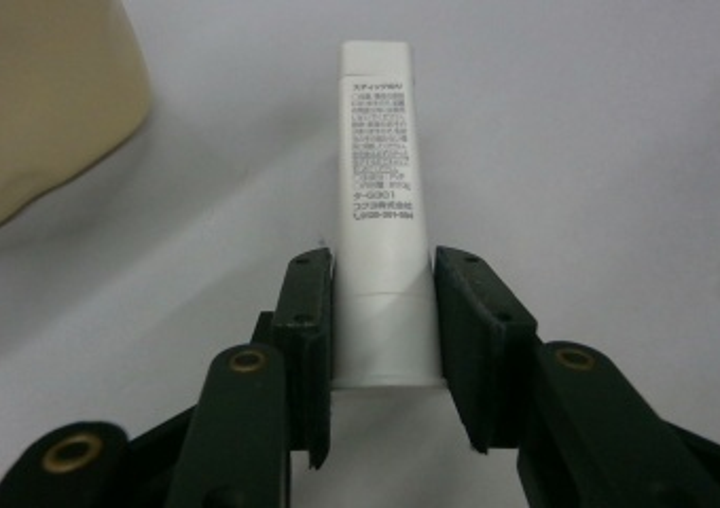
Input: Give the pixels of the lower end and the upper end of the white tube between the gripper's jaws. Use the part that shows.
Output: (389, 386) and (374, 41)
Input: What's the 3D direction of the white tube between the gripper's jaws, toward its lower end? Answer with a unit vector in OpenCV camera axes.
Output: x=0.02, y=0.94, z=-0.34
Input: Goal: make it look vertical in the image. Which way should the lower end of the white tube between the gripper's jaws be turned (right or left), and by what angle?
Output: Turn it 3 degrees left
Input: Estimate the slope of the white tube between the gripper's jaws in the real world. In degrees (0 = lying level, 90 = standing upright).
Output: 4 degrees
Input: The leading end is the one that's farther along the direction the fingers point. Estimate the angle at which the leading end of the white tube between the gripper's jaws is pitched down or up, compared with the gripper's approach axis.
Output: 52 degrees up
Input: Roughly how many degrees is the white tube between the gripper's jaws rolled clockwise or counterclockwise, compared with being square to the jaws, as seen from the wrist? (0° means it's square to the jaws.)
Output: 1 degree counterclockwise
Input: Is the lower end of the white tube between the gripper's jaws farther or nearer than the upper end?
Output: Nearer
